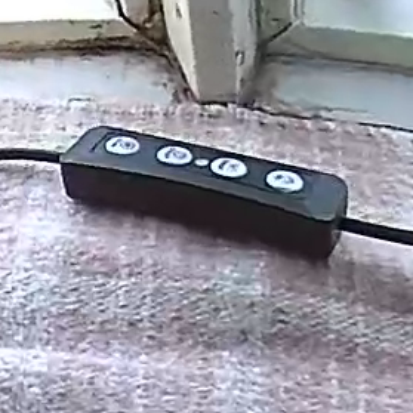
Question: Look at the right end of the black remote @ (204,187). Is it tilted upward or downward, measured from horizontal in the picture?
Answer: down

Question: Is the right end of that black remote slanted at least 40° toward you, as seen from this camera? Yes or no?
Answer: no

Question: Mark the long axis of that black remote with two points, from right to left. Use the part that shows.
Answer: (344,225) and (62,157)

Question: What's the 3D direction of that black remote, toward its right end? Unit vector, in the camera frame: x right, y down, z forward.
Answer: [0.94, 0.19, -0.29]

